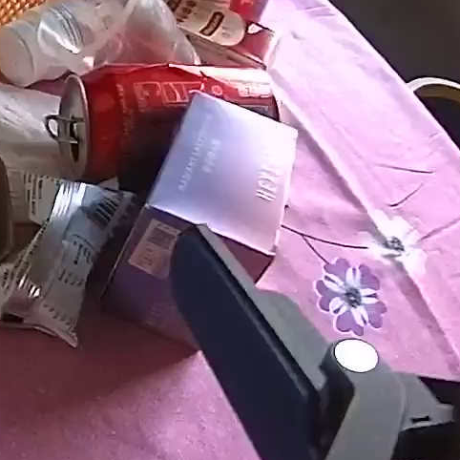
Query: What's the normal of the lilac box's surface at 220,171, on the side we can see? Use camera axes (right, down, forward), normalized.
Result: [0.36, -0.60, -0.72]
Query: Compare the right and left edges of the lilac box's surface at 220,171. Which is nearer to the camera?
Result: Left
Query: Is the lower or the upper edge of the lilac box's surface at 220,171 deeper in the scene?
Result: Upper
